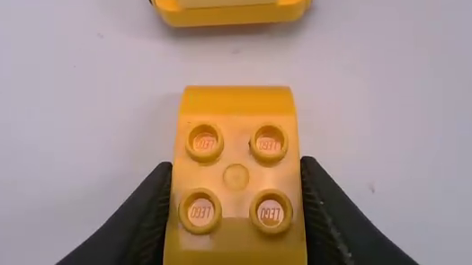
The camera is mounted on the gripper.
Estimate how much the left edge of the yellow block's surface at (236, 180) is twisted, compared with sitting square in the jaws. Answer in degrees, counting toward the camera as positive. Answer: -2
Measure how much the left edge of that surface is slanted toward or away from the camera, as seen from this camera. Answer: away by 2°
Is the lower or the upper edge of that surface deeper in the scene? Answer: upper
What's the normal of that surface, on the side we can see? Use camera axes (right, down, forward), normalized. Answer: [-0.04, -0.28, -0.96]
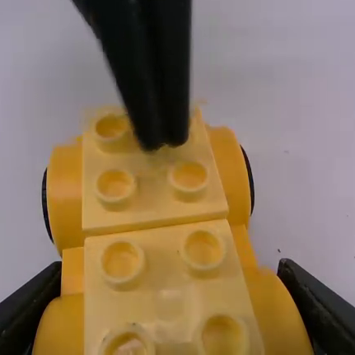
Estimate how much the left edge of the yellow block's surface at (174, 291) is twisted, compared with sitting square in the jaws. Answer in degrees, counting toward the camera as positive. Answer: -1
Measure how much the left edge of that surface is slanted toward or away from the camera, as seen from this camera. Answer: away by 1°
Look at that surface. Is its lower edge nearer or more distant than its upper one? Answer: nearer
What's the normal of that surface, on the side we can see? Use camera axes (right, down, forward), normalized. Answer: [-0.01, -0.55, -0.84]
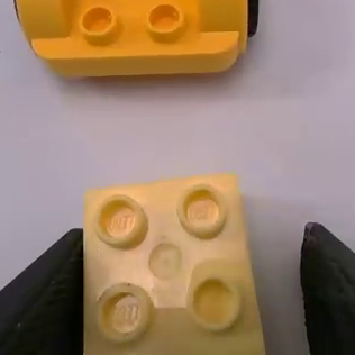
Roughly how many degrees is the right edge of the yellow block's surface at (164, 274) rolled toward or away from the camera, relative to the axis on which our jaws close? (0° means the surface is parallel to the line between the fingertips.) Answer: 0°
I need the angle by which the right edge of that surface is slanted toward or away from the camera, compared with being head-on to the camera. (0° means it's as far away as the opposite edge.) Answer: toward by 4°
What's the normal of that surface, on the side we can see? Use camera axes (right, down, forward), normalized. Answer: [-0.05, -0.17, -0.98]
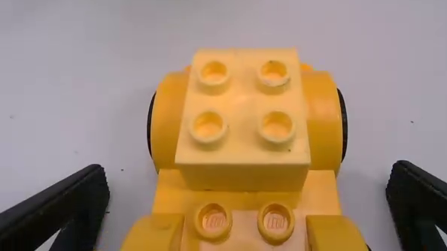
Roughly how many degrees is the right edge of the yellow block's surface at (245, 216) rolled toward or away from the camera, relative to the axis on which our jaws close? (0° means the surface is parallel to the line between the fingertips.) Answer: toward by 1°
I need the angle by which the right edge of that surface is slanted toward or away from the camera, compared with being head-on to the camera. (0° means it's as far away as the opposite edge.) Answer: toward by 1°
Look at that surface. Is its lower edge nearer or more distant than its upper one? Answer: nearer
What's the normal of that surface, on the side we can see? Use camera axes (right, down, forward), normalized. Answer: [-0.08, -0.54, -0.84]
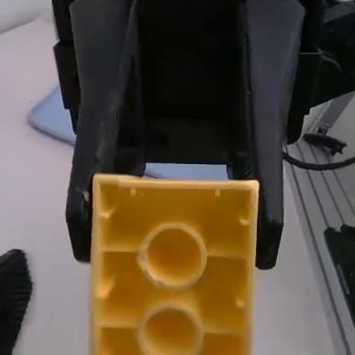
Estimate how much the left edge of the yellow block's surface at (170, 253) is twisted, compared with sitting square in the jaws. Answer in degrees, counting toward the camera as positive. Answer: -1
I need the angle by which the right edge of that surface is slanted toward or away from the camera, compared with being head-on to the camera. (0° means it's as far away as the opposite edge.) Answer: toward by 4°
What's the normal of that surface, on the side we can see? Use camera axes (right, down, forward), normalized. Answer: [-0.05, -0.01, -1.00]
